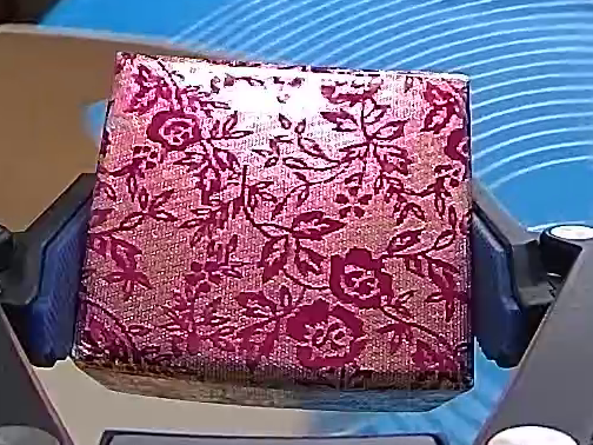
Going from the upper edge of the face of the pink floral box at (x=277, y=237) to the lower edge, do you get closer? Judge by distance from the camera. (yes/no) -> Yes
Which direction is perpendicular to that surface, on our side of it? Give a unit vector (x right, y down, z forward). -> [0.01, -0.30, -0.95]
